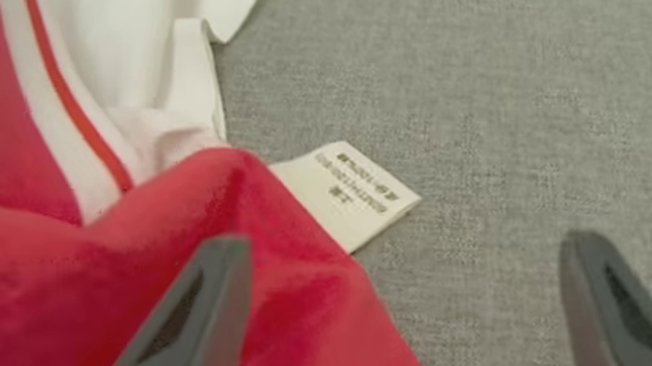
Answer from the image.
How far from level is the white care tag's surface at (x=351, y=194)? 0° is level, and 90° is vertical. 2 deg
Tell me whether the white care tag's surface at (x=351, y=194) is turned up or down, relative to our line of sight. Up
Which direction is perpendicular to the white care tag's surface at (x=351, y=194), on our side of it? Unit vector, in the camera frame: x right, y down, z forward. x=-0.05, y=-0.74, z=-0.67
